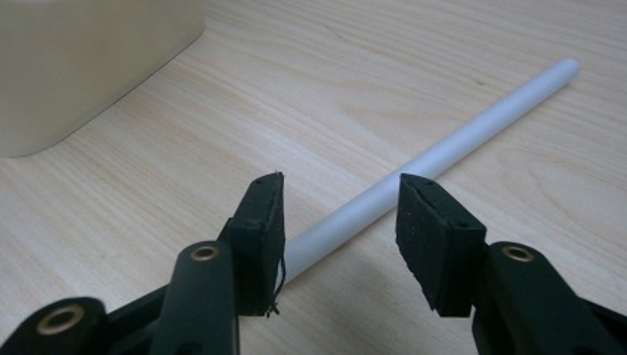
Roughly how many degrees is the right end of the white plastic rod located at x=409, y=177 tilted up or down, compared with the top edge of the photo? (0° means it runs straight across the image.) 34 degrees up.
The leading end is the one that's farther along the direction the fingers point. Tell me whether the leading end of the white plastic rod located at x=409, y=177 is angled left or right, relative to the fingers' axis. Right.
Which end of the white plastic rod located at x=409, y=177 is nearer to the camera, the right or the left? Left.
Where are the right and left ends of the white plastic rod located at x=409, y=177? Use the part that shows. x=577, y=61 and x=278, y=267
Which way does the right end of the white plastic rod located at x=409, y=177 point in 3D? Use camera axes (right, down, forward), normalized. [0.82, -0.50, 0.30]
